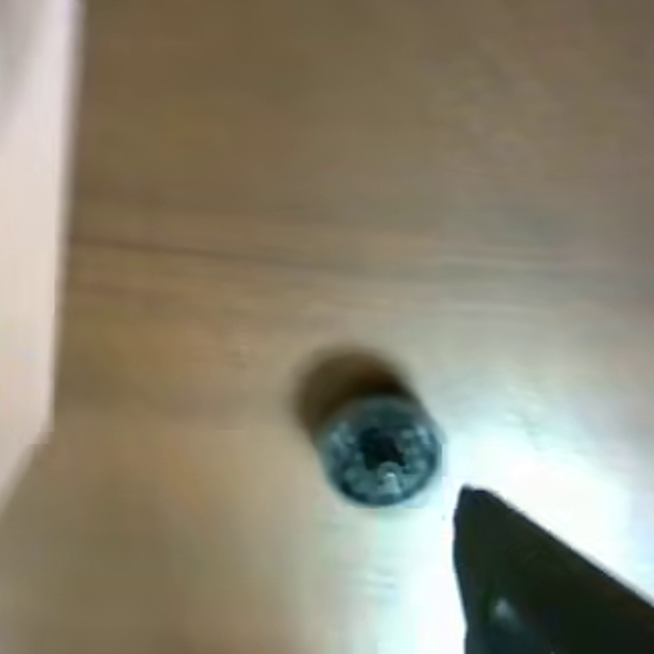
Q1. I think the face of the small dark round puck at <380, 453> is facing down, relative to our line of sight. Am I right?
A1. yes

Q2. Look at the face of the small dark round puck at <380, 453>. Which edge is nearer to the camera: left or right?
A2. left

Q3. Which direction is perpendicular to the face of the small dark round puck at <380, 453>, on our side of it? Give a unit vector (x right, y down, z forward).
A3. x=0.13, y=0.27, z=-0.96

